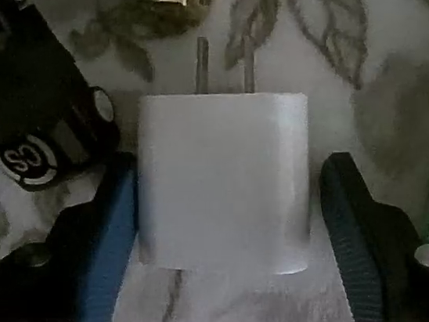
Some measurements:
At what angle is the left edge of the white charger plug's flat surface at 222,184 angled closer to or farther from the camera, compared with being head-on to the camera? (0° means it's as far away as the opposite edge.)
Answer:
farther by 9 deg
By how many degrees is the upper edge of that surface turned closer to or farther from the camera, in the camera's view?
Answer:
closer by 4 deg
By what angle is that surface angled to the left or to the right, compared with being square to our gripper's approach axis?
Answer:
left by 9 deg
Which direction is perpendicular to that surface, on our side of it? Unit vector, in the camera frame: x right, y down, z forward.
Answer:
x=-0.17, y=0.03, z=-0.98
